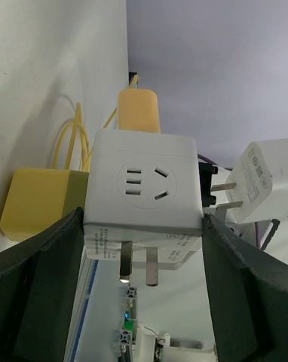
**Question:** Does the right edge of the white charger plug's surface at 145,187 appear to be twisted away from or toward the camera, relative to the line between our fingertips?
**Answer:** Away.

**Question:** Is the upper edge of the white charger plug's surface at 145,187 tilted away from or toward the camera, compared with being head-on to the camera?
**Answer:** Away.

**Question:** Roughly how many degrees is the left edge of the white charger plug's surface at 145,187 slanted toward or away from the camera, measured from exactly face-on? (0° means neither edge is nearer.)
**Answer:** Toward by 8°.

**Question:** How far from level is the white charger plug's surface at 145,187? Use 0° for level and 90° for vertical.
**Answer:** 82°.

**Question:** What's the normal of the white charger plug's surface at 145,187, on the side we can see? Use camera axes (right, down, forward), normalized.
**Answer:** [0.11, -0.51, -0.85]

